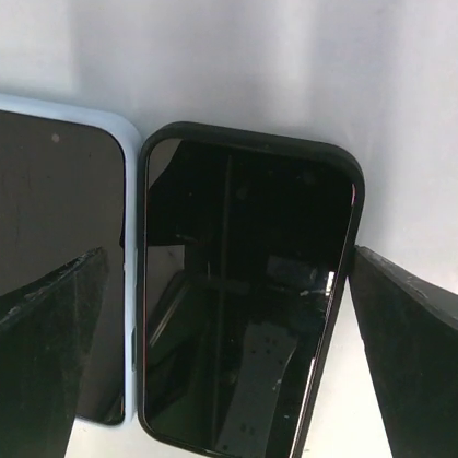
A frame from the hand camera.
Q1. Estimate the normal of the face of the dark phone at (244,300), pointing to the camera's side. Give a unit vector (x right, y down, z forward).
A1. x=-0.19, y=0.45, z=-0.87

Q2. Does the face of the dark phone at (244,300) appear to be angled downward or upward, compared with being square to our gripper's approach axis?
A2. Up.

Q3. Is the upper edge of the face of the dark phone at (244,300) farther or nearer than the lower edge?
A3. Nearer.

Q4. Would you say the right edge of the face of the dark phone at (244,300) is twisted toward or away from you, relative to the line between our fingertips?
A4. Toward.

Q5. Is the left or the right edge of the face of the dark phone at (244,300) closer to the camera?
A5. Right.

